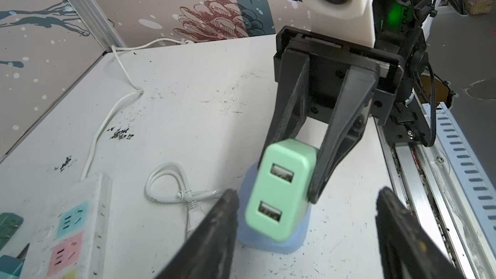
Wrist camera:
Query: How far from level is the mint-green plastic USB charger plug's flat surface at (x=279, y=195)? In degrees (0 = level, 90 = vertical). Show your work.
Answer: Normal (right, down, forward): x=-0.43, y=0.10, z=-0.90
Up: x=-0.28, y=-0.56, z=-0.78
Result: 40°
